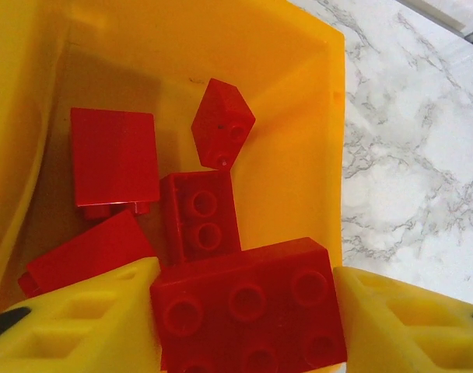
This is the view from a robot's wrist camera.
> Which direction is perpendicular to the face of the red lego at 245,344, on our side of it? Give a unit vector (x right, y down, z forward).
x=0.10, y=-0.01, z=-0.99
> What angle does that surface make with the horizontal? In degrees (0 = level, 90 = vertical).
24 degrees
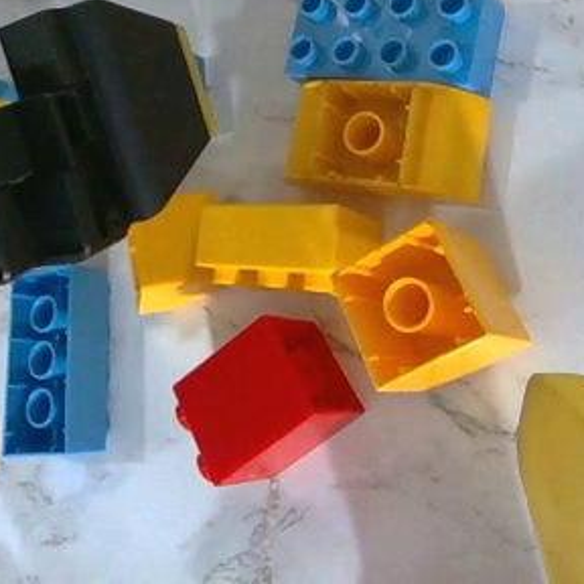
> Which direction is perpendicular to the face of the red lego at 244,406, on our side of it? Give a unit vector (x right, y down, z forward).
x=-0.49, y=-0.09, z=-0.87
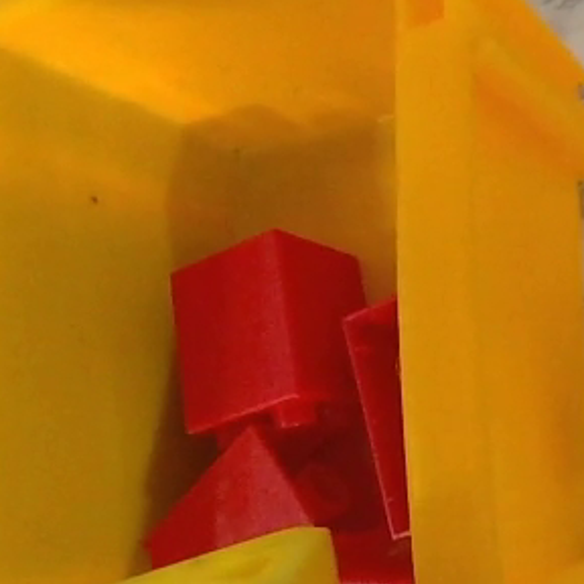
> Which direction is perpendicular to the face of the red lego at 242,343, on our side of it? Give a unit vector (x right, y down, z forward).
x=-0.63, y=-0.18, z=-0.76
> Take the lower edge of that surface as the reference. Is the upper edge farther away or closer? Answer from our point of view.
Farther away
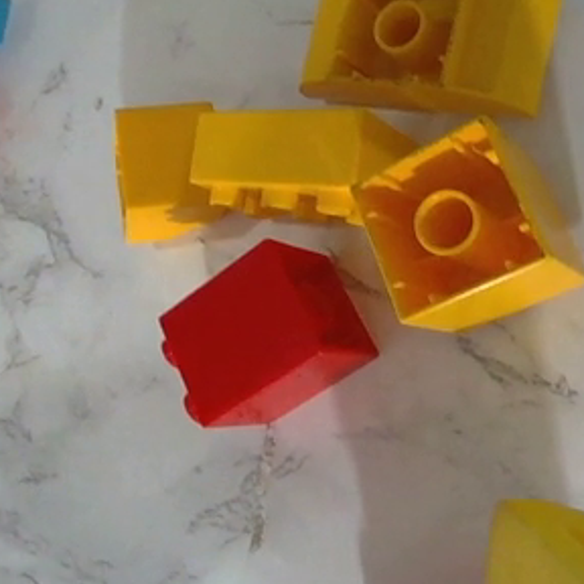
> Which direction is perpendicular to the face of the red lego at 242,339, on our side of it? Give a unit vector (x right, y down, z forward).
x=-0.49, y=-0.10, z=-0.86
